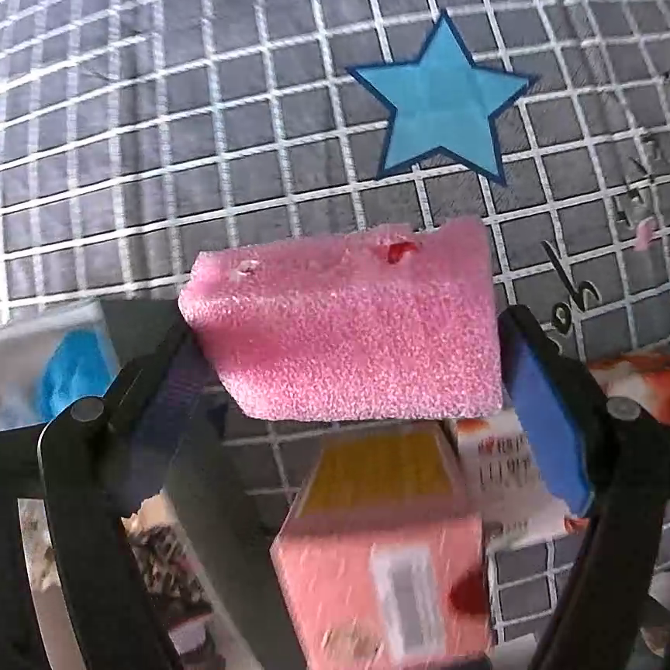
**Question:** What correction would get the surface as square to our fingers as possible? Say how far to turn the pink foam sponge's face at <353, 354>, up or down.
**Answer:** turn it up by 14 deg

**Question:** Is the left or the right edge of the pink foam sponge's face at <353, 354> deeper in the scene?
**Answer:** left

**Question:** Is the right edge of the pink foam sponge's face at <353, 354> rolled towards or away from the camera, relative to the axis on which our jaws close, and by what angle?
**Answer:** towards by 8 deg

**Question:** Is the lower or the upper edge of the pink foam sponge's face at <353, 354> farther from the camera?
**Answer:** lower

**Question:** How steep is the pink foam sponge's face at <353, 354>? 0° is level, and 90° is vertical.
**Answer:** 41 deg

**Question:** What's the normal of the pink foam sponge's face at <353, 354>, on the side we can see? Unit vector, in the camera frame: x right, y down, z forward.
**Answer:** (-0.16, 0.72, -0.67)

